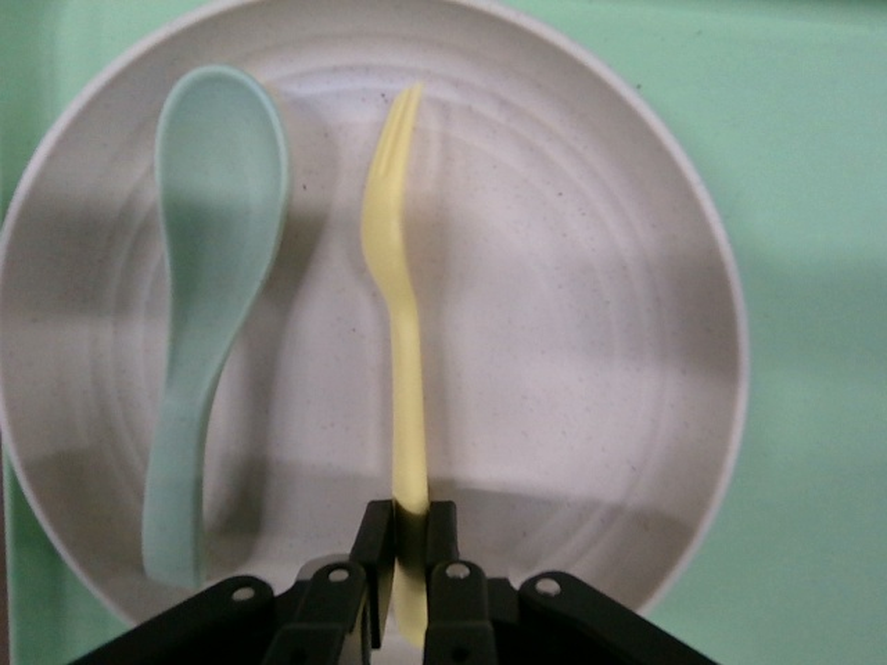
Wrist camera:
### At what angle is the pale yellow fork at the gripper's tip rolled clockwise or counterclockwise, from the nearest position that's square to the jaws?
Counterclockwise by 3°

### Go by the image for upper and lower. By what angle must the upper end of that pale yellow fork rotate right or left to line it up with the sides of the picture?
Turn it right by 4°

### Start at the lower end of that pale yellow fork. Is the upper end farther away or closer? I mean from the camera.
Closer

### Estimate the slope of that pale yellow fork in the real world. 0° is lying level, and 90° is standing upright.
5°

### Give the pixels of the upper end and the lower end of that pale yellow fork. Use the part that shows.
<380, 84> and <422, 644>

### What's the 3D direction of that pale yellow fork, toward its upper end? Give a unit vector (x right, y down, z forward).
(-0.07, -1.00, -0.07)

